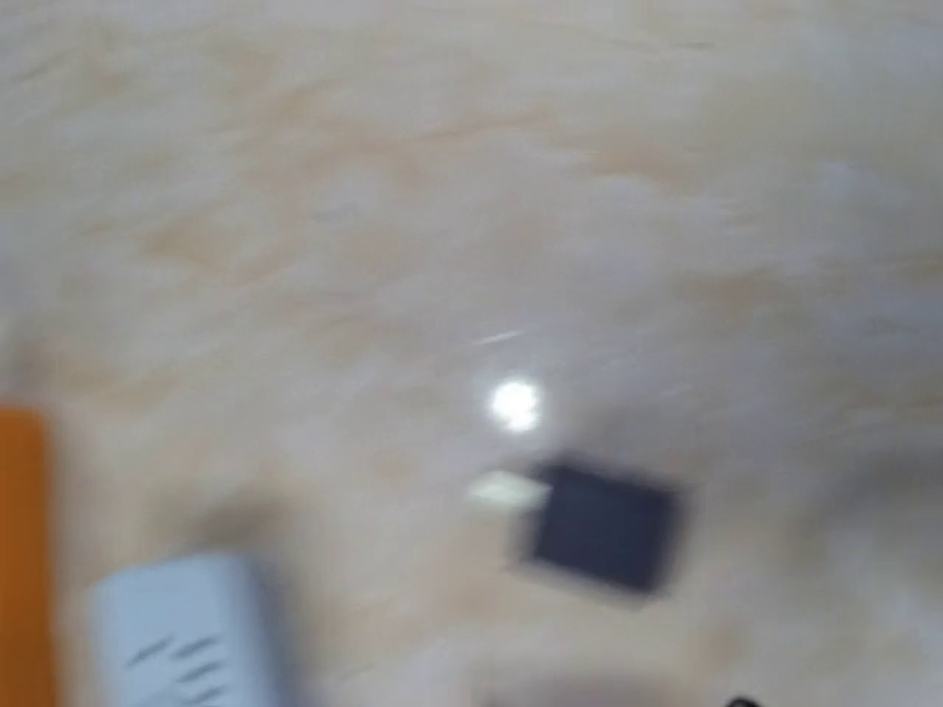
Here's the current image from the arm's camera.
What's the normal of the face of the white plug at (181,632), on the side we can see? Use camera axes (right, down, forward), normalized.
x=-0.22, y=-0.21, z=-0.95
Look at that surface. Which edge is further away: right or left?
left
